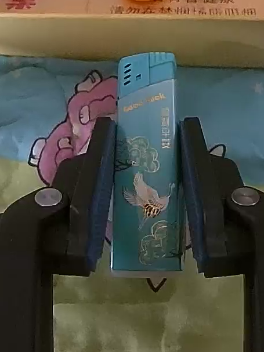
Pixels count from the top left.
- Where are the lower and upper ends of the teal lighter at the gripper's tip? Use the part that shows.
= (142,276) and (147,52)
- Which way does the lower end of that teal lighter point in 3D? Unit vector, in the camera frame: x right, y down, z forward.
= [-0.03, 0.98, -0.19]
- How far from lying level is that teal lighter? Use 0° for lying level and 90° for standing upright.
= 8 deg
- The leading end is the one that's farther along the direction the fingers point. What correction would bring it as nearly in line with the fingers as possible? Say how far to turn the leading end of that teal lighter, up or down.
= turn it 41 deg down
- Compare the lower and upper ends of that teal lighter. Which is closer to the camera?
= the lower end
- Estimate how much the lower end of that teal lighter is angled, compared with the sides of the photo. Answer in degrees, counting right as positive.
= -1
